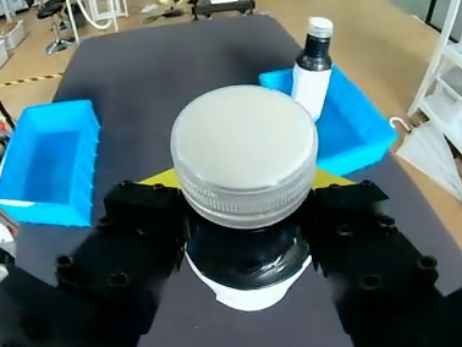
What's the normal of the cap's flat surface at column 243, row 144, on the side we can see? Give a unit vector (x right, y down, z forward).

x=-0.06, y=-0.44, z=-0.90

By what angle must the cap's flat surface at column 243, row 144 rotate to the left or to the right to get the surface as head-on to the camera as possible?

turn it right by 1 degree

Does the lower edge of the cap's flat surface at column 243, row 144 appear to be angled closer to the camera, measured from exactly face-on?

yes

